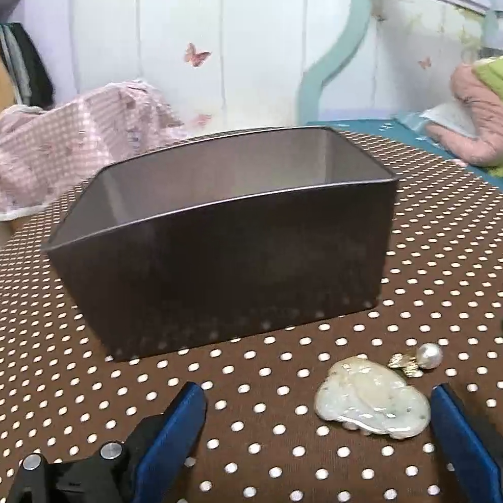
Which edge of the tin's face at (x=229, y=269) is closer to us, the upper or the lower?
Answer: The upper edge
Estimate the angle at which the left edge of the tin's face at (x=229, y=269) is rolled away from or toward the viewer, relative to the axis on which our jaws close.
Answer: 15° toward the viewer
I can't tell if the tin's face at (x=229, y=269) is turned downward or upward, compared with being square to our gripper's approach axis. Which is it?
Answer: Downward
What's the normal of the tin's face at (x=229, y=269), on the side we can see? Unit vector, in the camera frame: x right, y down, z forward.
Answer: [0.11, 0.55, -0.83]
